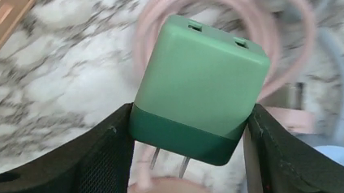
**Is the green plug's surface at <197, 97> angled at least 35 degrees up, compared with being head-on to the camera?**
no

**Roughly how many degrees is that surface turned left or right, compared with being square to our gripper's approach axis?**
left by 2 degrees

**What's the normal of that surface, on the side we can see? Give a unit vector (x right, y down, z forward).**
x=-0.11, y=0.36, z=-0.93

